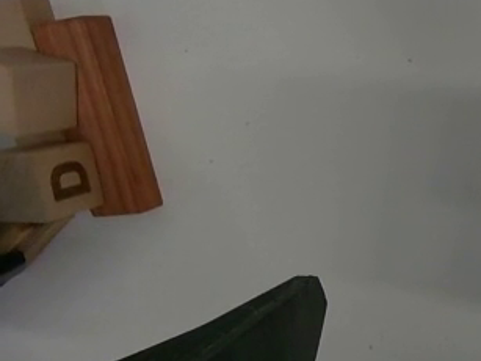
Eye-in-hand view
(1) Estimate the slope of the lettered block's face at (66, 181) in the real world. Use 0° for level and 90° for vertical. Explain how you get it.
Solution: Normal (right, down, forward): x=0.82, y=-0.04, z=-0.58
Up: x=-0.58, y=0.25, z=-0.78
Result: 88°
